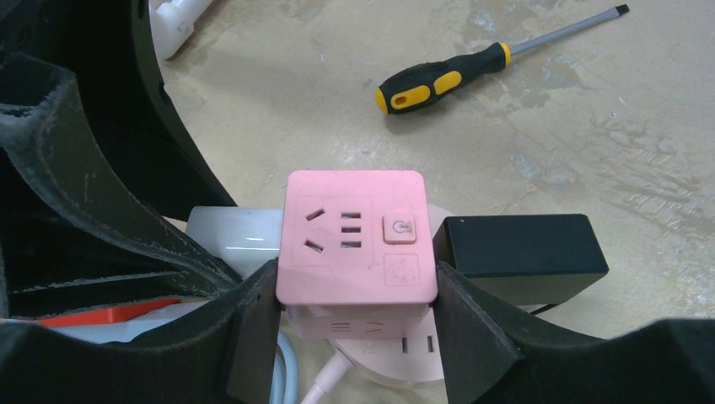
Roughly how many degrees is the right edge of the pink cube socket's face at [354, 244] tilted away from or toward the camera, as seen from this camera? 1° toward.
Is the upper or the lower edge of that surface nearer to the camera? Lower.
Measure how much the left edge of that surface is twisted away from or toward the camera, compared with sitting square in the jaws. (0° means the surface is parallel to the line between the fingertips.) 0°.
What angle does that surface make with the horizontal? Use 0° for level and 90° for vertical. 16°.
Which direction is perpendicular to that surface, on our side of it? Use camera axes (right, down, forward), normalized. x=0.00, y=-0.50, z=-0.87
